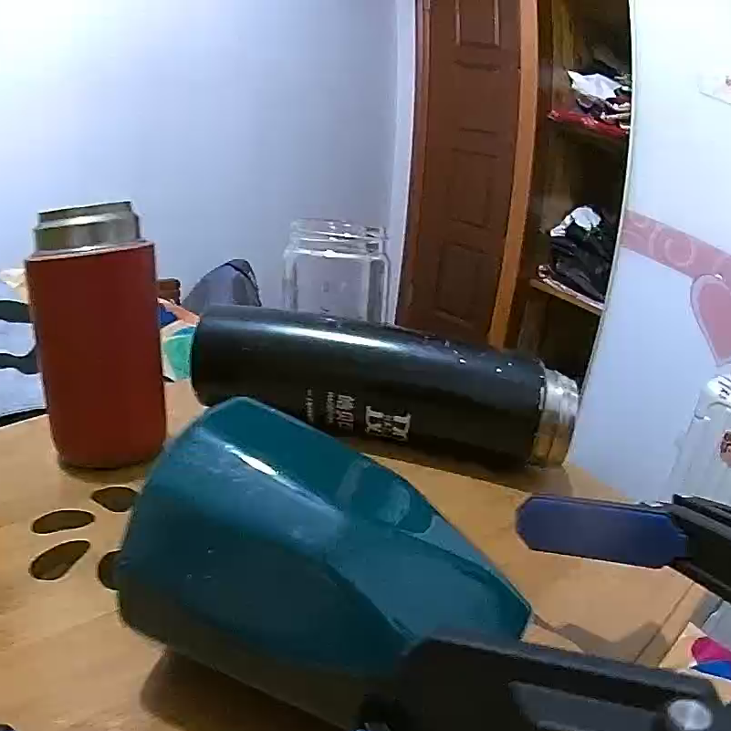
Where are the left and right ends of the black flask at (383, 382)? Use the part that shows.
(188, 342) and (570, 442)
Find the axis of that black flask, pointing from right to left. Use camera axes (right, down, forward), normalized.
(-0.97, -0.22, 0.10)
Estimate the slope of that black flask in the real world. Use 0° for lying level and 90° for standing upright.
5°
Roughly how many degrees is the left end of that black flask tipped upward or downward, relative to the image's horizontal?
15° upward
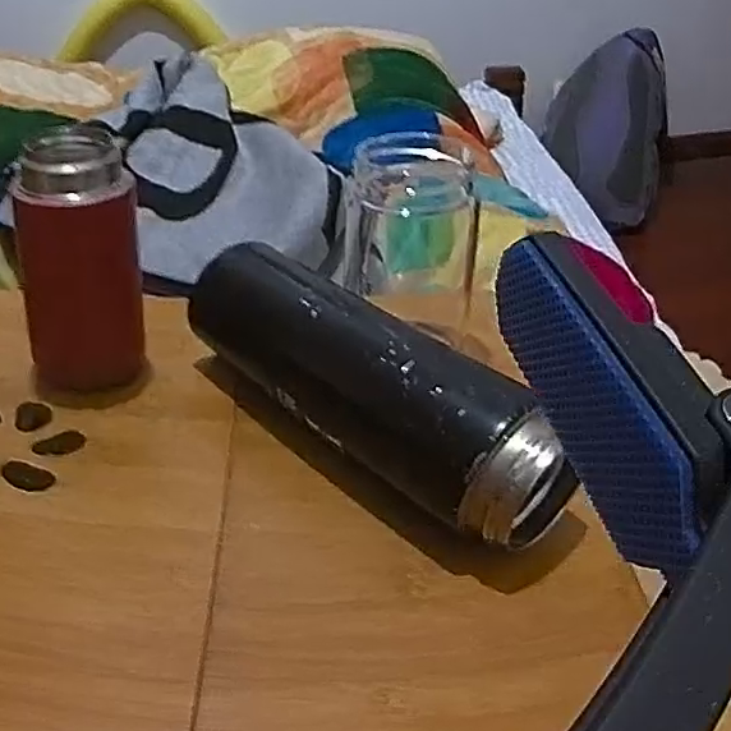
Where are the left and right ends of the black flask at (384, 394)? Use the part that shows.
(206, 266) and (564, 513)
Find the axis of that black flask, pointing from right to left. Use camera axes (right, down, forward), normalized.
(-0.67, -0.47, 0.58)
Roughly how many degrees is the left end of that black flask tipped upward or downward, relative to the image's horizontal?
35° upward
